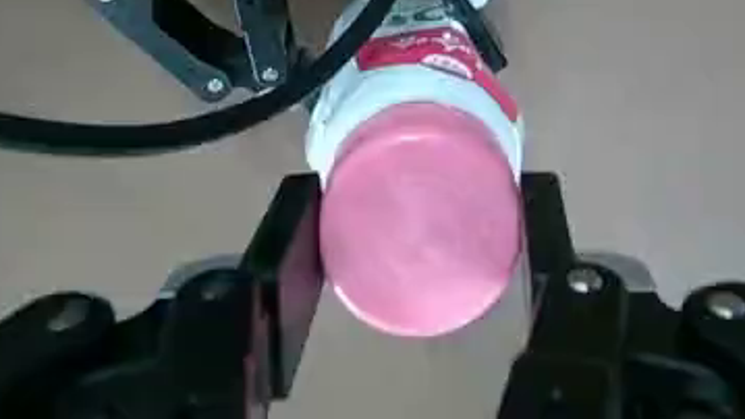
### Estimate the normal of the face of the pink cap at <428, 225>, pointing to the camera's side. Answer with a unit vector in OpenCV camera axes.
(-0.01, 0.18, -0.98)

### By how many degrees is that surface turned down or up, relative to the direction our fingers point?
15° up

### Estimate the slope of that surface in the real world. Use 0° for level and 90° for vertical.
7°

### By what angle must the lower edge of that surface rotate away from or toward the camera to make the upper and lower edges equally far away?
Turn it 12° toward the camera

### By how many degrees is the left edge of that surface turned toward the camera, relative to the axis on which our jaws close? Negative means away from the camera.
6

